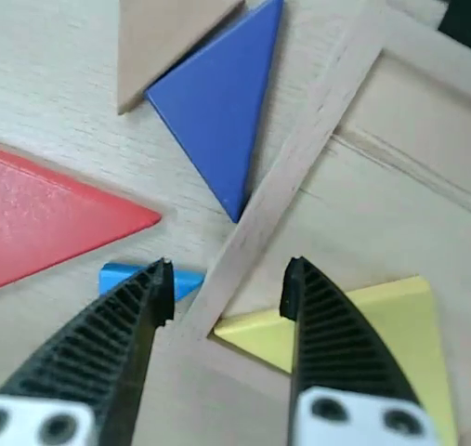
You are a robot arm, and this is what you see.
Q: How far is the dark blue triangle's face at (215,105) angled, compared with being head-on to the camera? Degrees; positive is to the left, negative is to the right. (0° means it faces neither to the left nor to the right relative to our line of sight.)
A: 4
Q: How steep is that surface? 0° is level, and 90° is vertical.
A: 1°.
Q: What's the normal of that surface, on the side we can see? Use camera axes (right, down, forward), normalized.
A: x=-0.02, y=0.30, z=-0.95
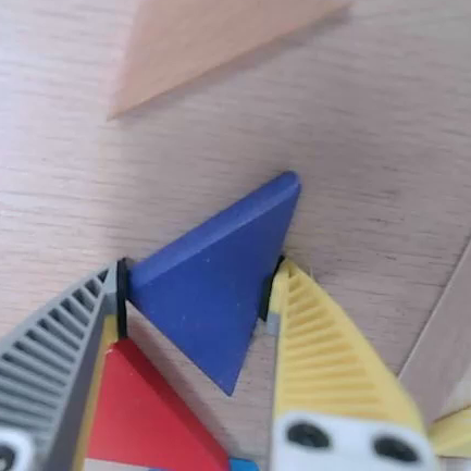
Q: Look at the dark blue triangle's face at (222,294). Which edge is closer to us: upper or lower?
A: Upper.
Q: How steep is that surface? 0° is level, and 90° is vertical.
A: 6°.
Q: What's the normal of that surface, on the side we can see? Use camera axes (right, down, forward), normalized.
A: x=0.14, y=0.65, z=-0.75
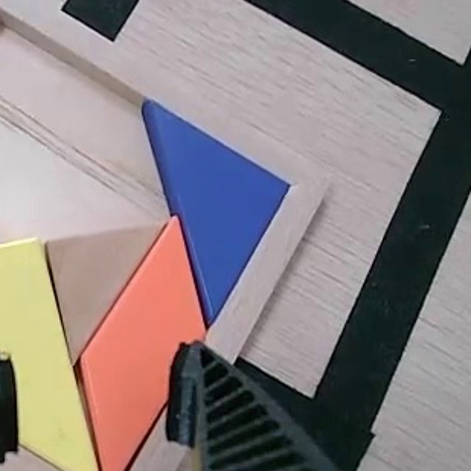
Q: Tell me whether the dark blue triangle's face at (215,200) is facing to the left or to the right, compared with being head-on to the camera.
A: Right.
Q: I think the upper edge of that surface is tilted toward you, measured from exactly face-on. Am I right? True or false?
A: False.
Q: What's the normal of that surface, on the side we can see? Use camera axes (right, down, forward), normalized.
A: x=0.33, y=-0.27, z=-0.90
